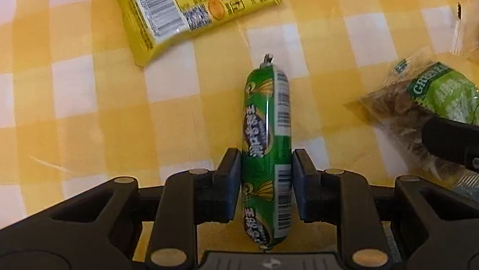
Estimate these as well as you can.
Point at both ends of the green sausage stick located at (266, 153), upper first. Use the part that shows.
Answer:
(266, 54) and (266, 250)
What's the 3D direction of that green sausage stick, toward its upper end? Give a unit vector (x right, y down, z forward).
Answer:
[0.02, -1.00, 0.07]
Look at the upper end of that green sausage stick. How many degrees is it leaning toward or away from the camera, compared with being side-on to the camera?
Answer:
1° away
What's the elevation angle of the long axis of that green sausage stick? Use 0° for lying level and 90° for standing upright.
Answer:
0°
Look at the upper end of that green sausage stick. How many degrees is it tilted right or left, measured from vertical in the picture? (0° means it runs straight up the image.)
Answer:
0°
